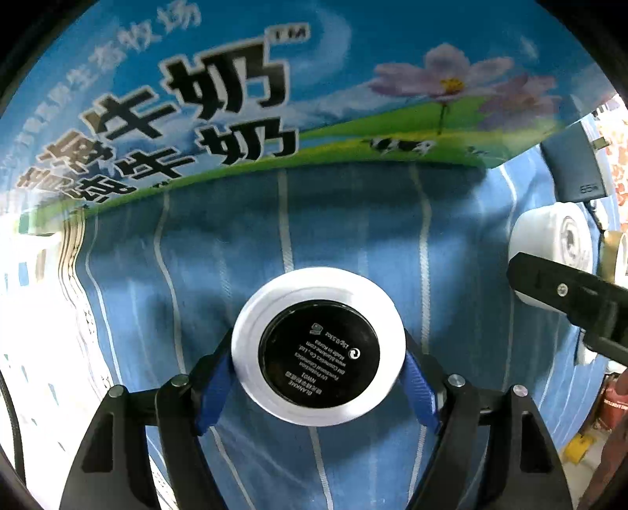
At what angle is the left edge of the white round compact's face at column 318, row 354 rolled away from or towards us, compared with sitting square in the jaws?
3 deg away
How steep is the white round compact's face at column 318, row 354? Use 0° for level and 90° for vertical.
6 deg
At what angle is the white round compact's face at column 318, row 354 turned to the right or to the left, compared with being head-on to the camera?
1 deg left
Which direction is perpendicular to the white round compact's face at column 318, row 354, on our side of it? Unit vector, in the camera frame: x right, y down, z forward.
(-0.04, -0.11, -0.99)
